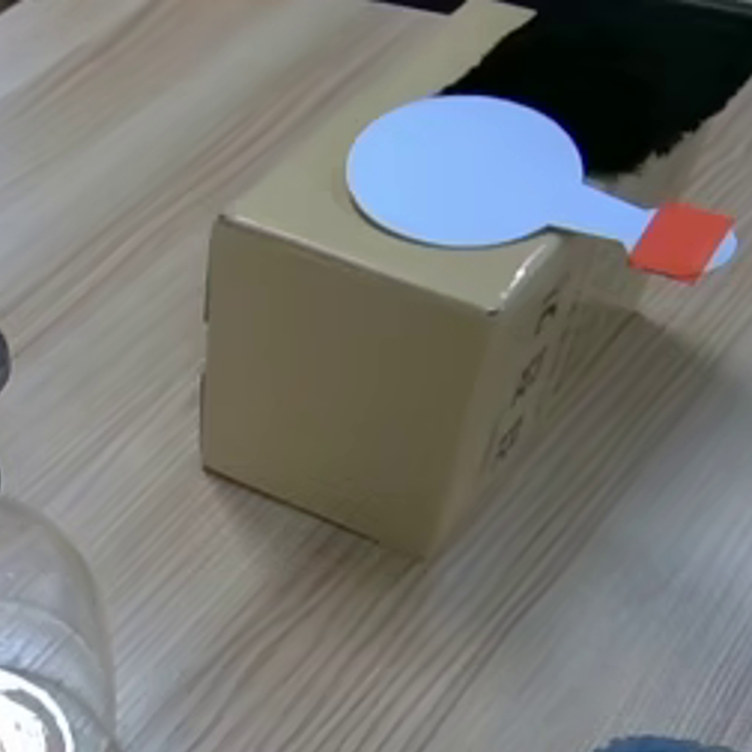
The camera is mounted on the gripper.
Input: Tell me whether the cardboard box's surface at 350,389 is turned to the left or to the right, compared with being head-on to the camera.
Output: to the left
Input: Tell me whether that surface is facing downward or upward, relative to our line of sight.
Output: downward
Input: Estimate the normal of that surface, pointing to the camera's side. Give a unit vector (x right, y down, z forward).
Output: x=-0.44, y=0.49, z=-0.75
